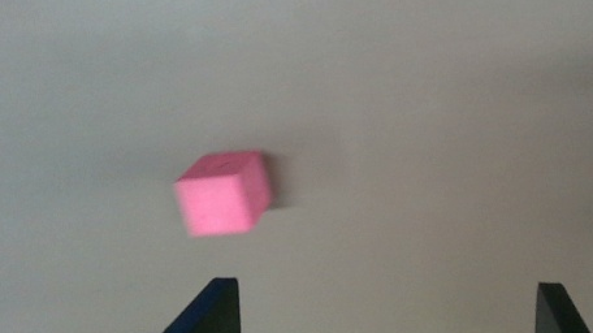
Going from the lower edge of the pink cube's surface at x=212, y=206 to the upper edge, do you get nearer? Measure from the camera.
Yep

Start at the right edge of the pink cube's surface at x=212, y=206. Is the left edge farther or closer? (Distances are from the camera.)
Farther

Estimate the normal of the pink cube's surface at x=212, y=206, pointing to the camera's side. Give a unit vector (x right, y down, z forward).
(-0.28, 0.42, -0.86)

